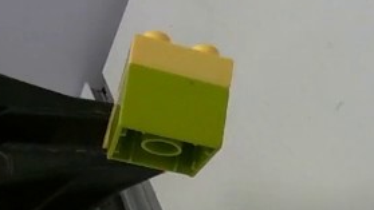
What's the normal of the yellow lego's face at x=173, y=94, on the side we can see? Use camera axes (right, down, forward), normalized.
(0.21, -0.30, -0.93)

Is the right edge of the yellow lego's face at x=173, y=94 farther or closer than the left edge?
Farther

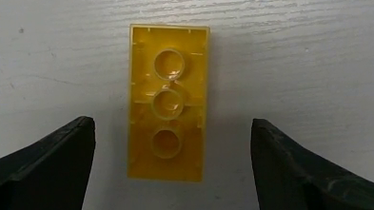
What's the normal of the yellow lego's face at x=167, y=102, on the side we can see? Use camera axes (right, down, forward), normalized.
(-0.04, 0.15, -0.99)

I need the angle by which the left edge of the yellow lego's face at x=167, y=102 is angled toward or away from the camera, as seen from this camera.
Away by 5°

